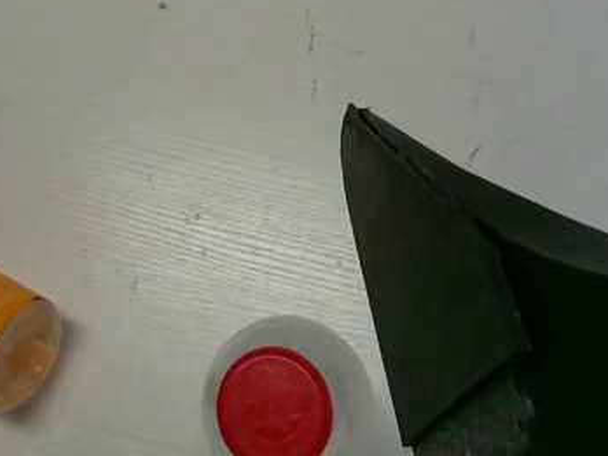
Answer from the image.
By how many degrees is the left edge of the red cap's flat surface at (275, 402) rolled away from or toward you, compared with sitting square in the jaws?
9 deg away from me
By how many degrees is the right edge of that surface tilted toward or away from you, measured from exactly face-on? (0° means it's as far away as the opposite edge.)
2 deg toward me
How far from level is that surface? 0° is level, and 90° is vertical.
2 deg
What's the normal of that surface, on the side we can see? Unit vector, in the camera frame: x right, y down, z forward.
[0.01, -0.21, -0.98]
